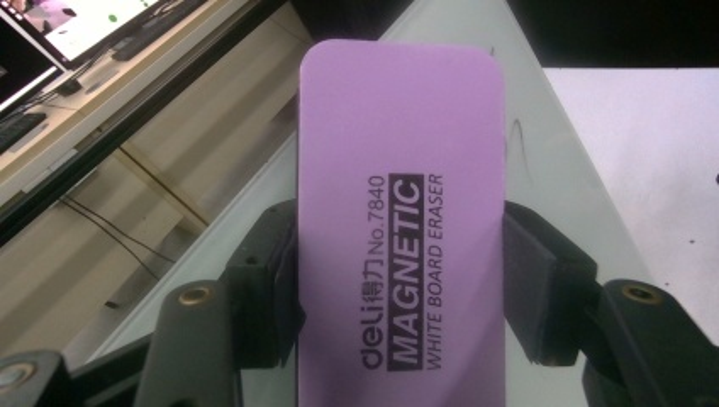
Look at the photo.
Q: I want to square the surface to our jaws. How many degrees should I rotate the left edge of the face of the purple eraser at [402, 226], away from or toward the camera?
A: Turn it 4° away from the camera.
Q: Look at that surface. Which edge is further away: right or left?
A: Right.
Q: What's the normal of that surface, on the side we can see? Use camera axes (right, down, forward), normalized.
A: x=0.08, y=-0.04, z=-1.00
